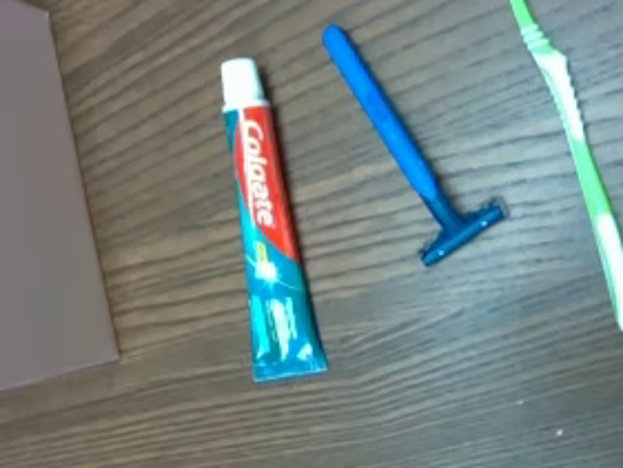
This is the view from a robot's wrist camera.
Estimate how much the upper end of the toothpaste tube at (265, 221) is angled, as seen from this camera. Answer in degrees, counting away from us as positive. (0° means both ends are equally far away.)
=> 3
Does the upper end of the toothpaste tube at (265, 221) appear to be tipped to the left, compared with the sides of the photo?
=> yes
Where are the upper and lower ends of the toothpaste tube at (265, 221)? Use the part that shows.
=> (237, 59) and (291, 376)
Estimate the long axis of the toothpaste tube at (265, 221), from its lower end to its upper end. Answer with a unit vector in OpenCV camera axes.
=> (-0.16, -0.99, 0.02)
